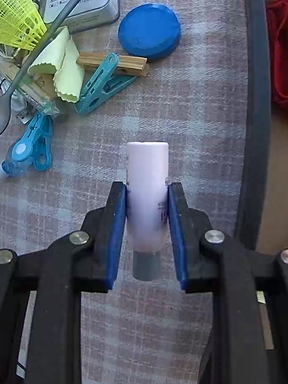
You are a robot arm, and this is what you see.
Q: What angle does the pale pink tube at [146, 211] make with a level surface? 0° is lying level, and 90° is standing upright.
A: 11 degrees
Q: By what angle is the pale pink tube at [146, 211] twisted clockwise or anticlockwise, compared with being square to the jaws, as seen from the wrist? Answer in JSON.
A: {"direction": "none", "degrees": 0}
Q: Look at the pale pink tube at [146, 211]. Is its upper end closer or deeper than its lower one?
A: Closer
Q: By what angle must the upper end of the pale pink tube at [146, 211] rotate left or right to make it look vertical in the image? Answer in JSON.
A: {"turn": "none", "degrees": 0}
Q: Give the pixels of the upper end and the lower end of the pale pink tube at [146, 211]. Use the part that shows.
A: [146, 141] and [146, 281]
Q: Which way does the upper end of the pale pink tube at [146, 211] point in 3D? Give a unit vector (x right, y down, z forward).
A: (0.00, -0.96, -0.27)
